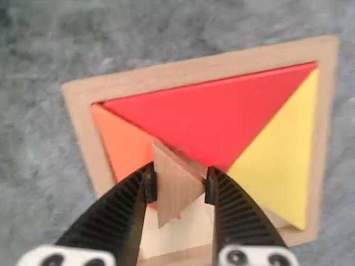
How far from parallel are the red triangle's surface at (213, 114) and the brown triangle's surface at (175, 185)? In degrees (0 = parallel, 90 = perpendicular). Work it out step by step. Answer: Normal (right, down, forward): [0.17, 0.37, -0.91]
Other normal: [-0.24, 0.37, -0.90]
Result: 24 deg
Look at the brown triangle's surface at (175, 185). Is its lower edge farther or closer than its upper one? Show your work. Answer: Normal (right, down, forward): [-0.24, 0.37, -0.90]
Result: farther
